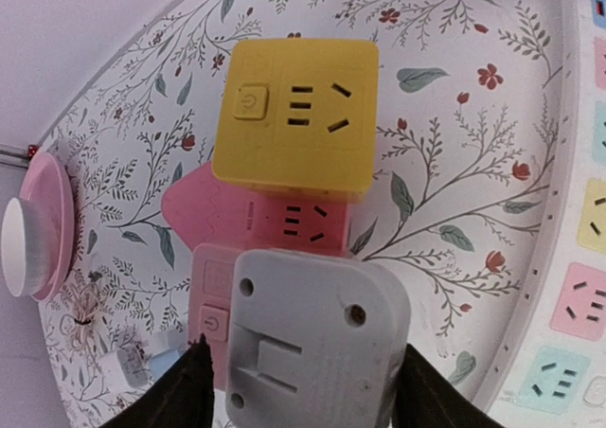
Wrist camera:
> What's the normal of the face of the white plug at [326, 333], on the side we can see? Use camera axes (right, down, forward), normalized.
(-0.47, -0.06, -0.88)
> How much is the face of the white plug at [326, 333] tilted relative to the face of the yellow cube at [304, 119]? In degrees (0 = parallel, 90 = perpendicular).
18 deg.
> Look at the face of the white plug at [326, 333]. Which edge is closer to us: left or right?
Right.
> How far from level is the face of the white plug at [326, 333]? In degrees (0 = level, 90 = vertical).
4 deg.
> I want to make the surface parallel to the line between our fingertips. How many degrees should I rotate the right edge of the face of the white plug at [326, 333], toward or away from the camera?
Turn it 28 deg away from the camera.
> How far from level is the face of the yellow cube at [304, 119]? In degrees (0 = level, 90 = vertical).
14 deg.
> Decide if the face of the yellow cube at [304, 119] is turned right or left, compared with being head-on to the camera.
Left.
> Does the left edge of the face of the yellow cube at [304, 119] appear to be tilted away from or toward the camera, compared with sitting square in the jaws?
Away.
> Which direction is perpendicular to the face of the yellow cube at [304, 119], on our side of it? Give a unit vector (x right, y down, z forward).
(-0.18, -0.03, -0.98)
